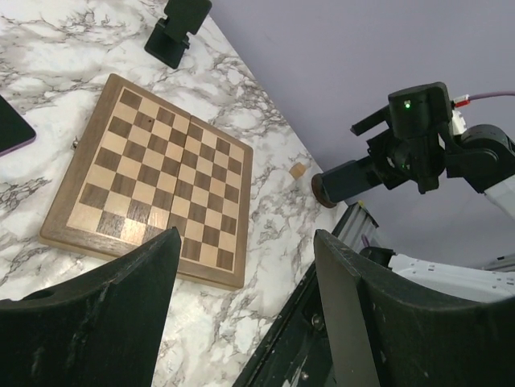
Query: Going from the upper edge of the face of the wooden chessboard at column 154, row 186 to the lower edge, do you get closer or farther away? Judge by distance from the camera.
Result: closer
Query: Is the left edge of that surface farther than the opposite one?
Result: no
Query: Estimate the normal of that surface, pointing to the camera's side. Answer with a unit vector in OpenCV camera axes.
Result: x=0.61, y=-0.40, z=-0.68
